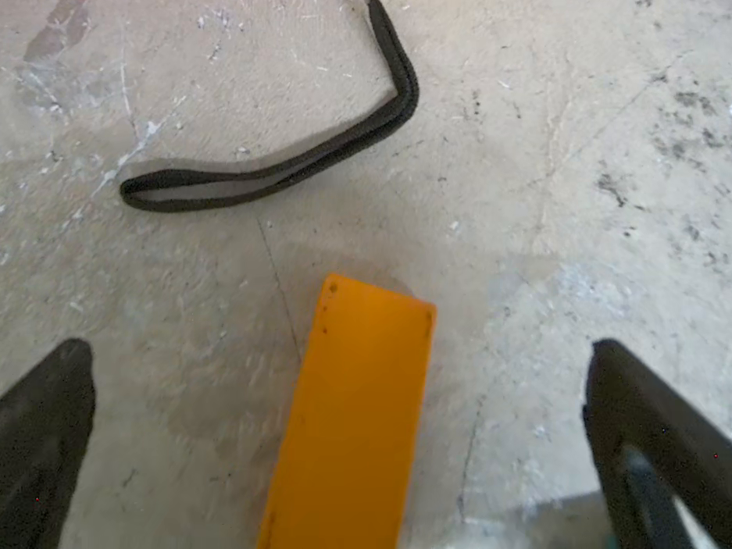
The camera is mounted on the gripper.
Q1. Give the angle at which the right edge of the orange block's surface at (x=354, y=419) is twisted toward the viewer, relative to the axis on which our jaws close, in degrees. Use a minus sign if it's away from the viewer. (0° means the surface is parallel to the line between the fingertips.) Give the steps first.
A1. Normal (right, down, forward): [0.11, -0.05, -0.99]
Line between the fingertips: [1.00, -0.02, 0.06]
Result: -3

